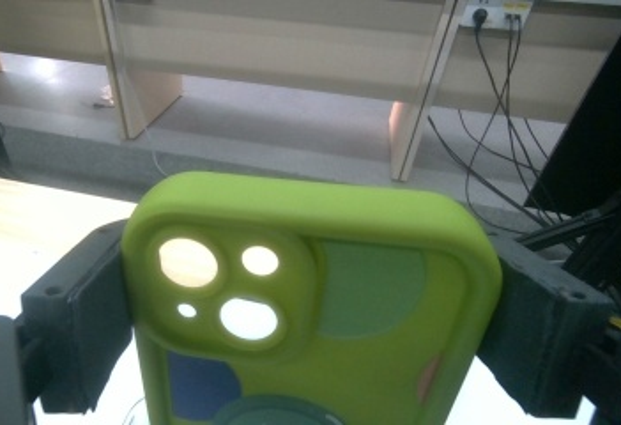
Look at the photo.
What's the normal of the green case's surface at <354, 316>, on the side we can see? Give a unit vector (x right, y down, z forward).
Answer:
x=0.03, y=0.35, z=-0.93
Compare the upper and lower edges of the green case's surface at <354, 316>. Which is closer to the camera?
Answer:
Upper.
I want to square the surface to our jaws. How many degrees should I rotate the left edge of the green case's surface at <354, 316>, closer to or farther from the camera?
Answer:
Turn it closer to the camera by 6 degrees.
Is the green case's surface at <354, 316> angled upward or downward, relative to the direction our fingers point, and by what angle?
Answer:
Down by 3 degrees.
